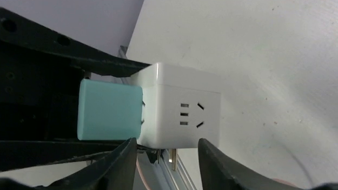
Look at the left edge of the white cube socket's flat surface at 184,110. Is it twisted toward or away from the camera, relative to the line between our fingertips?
Toward the camera

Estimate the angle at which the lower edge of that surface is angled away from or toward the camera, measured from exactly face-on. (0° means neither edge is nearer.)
Toward the camera by 1 deg

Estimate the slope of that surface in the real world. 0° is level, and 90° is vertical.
80 deg

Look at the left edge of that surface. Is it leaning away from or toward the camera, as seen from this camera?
Toward the camera

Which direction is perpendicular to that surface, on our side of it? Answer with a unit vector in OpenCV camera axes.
x=0.42, y=-0.08, z=-0.90

